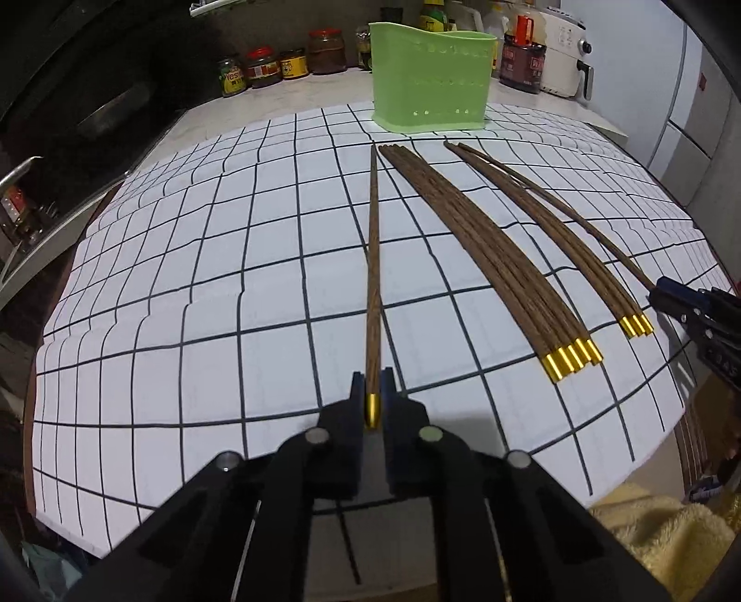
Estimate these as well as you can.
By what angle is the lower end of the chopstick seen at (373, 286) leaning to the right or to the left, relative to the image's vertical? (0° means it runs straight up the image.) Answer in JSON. {"direction": "none", "degrees": 0}
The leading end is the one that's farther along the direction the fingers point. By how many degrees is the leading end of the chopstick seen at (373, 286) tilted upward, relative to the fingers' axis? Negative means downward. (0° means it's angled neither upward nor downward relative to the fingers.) 42
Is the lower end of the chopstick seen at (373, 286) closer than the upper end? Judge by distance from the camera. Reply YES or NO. YES
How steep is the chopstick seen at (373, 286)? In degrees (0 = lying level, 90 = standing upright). 1°
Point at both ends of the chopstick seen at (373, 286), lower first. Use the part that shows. (372, 429) and (374, 145)
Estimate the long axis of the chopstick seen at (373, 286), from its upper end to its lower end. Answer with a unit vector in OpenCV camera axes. (-0.01, 0.82, -0.57)
